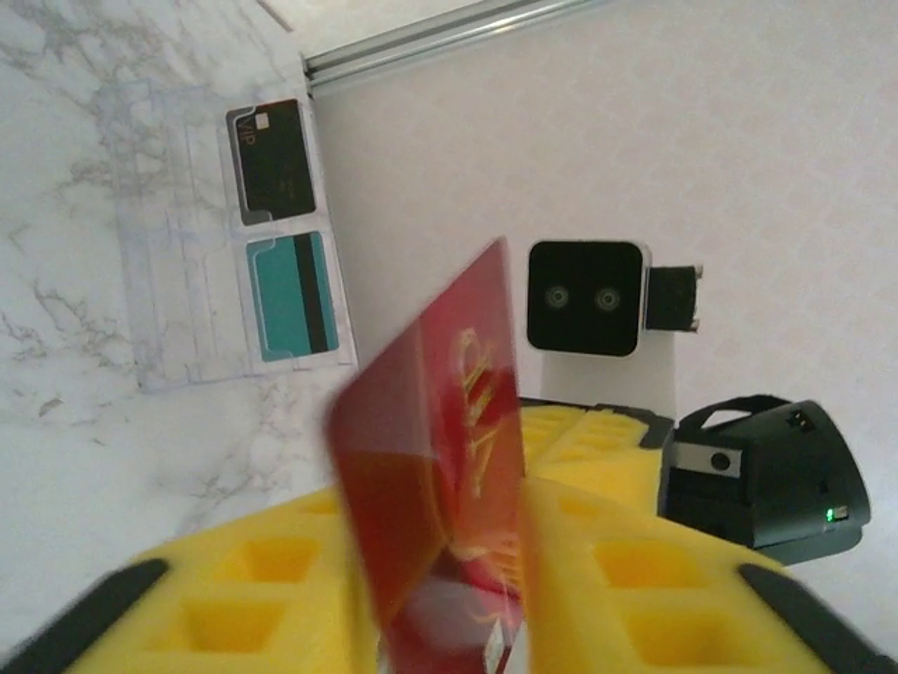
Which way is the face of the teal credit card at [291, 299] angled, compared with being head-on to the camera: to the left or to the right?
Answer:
To the left.
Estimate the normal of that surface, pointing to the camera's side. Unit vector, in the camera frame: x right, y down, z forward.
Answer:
[-0.10, -0.05, -0.99]
